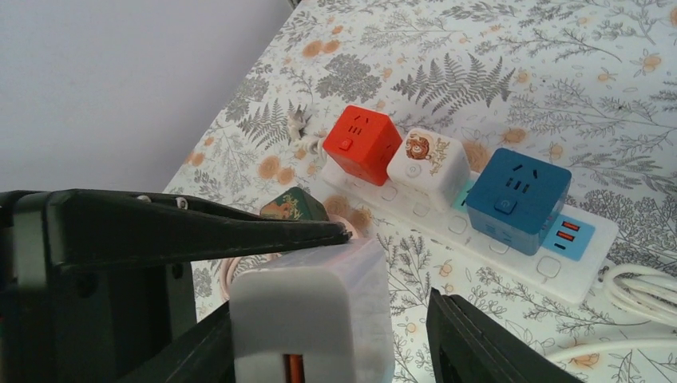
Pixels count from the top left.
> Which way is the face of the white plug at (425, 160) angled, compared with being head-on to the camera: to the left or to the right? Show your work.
Normal (right, down, forward): x=-0.46, y=-0.38, z=-0.80
Result: left
